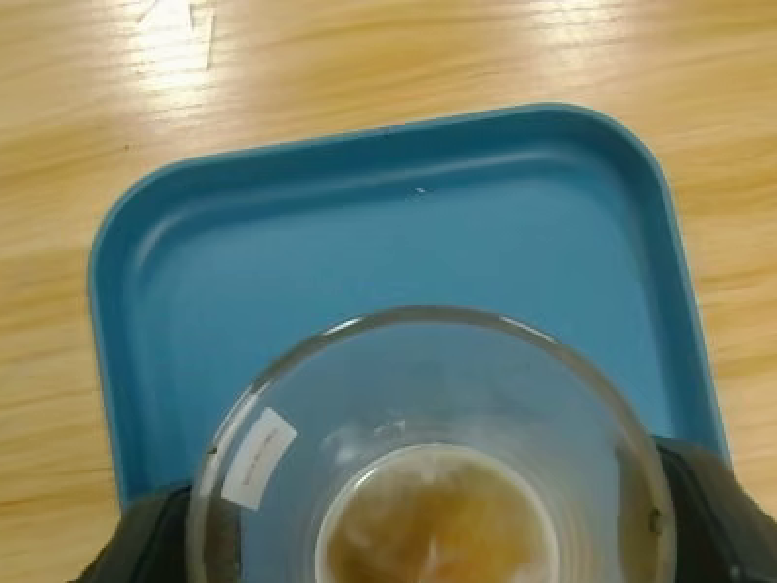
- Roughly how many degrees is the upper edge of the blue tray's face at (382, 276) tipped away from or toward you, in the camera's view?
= 25 degrees away
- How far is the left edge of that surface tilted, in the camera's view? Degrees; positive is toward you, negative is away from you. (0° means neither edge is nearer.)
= -4
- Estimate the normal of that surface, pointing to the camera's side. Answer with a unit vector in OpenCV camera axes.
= [-0.05, -0.40, -0.92]
